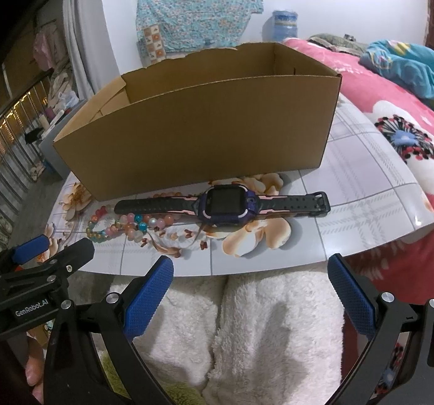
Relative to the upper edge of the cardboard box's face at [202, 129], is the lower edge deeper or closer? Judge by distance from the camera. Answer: Deeper.
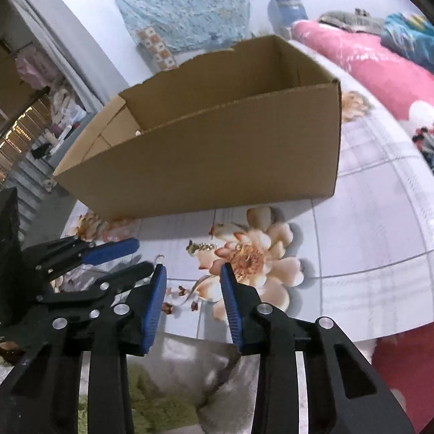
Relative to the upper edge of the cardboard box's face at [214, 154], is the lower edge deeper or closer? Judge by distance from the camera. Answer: Deeper.
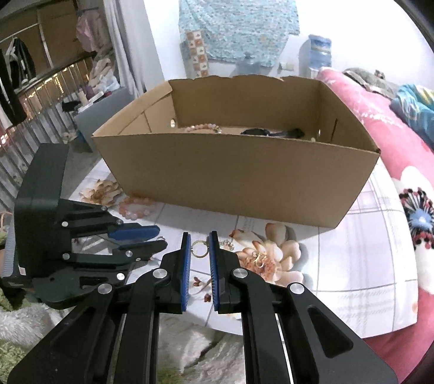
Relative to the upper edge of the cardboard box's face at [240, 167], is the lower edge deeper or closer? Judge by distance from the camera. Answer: Deeper.
